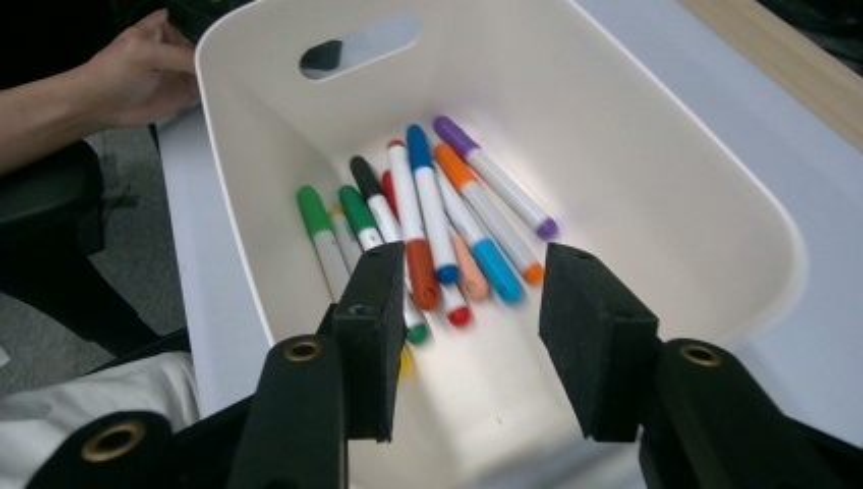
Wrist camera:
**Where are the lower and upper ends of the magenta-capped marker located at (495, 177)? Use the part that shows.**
(554, 235) and (437, 118)

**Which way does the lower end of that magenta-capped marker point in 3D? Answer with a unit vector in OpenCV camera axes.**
(0.61, 0.71, -0.35)

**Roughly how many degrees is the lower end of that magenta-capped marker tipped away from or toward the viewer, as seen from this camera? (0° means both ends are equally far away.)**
Toward by 22°

